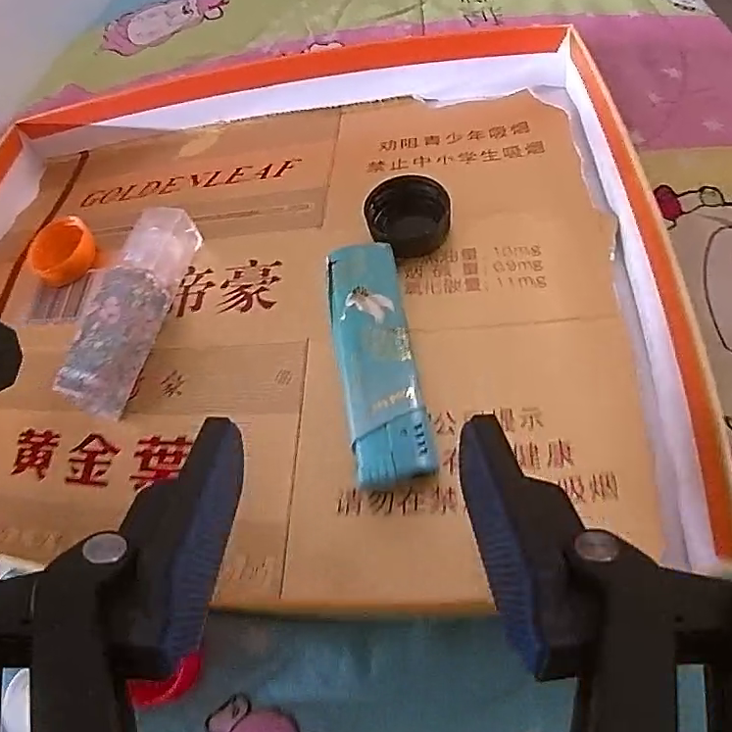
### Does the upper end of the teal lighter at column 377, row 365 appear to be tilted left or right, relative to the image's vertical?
Left.

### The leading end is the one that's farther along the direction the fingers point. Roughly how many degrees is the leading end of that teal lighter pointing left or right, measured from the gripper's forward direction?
Left by 10 degrees.

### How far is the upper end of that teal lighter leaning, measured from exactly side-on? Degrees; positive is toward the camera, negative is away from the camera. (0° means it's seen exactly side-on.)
-32

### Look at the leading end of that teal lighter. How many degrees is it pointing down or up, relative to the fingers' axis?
Up by 36 degrees.

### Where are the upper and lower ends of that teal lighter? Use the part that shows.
column 354, row 245 and column 399, row 485

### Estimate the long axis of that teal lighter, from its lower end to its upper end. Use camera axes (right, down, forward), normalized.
x=-0.15, y=-0.85, z=0.51

